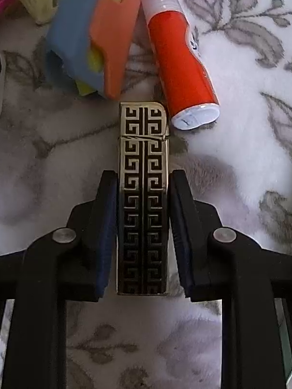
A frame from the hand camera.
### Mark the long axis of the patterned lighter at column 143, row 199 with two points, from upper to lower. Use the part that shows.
column 144, row 101 and column 142, row 295

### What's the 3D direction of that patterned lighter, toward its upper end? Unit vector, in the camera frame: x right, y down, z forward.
(0.01, -0.99, -0.10)

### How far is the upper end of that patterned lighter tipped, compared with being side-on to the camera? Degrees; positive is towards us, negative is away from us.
8

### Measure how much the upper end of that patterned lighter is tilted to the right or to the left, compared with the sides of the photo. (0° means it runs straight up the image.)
1° to the right

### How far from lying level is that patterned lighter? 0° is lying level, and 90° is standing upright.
9°

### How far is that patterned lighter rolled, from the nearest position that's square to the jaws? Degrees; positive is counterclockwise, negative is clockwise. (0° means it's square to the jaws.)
-1

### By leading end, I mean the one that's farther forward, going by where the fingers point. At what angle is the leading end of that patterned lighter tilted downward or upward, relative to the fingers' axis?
63° upward

